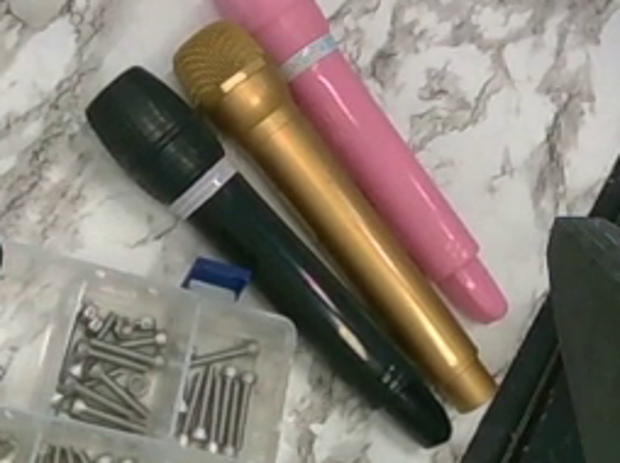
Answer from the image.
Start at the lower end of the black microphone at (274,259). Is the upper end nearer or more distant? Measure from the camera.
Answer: nearer
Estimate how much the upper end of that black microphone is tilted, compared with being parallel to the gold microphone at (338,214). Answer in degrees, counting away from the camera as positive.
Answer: -3
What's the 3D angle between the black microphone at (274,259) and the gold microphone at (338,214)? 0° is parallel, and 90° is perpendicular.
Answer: 5 degrees
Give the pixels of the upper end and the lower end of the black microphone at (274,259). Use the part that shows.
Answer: (108,85) and (445,439)
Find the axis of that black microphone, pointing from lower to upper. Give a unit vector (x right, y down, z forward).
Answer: x=-0.68, y=-0.71, z=-0.18
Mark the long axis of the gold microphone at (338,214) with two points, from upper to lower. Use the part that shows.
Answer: (191,36) and (489,398)
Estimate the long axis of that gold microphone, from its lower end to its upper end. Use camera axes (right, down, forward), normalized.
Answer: x=-0.63, y=-0.76, z=-0.13
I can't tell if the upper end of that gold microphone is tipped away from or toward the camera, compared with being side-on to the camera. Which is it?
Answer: toward
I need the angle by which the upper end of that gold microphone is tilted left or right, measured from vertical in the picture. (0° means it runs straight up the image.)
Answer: 39 degrees left
